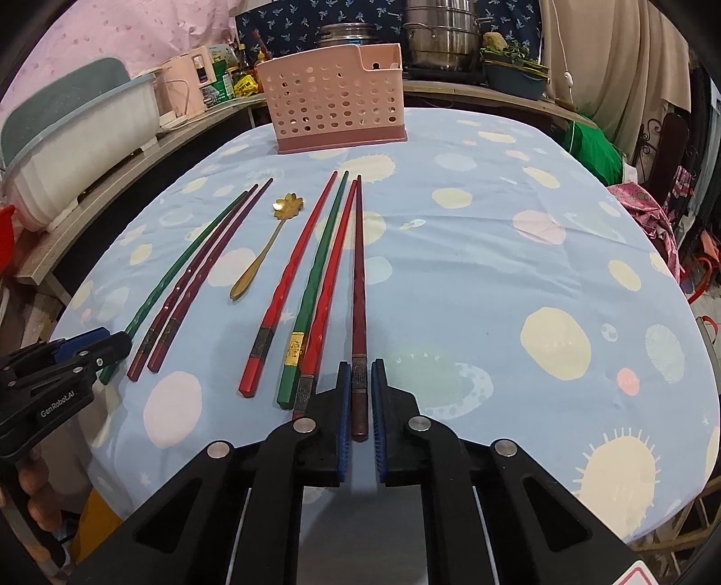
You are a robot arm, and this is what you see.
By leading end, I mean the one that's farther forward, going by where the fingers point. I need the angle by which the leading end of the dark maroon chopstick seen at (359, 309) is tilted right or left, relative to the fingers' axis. Left by 1 degree
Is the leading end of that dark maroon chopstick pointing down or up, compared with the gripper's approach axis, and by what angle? Up by 35 degrees
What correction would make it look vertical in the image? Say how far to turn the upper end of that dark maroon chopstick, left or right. 0 degrees
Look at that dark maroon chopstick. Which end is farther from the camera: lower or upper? The upper end
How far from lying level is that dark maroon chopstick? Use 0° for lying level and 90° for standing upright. 0 degrees
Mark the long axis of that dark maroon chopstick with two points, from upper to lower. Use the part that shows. (359, 175) and (359, 442)
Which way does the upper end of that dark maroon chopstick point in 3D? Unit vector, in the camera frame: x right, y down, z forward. [0.00, -0.75, 0.67]
